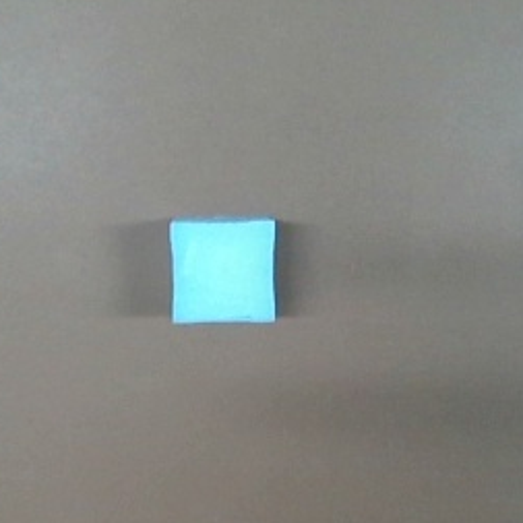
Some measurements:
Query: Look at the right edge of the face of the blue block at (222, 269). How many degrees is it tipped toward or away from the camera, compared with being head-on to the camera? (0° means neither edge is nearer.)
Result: 1 degree away from the camera.
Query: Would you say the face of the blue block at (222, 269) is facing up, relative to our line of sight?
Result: Nope.
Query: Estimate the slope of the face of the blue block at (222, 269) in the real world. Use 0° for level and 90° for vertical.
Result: 6 degrees.
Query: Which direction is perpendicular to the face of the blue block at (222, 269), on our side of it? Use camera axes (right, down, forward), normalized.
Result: [0.07, 0.19, -0.98]
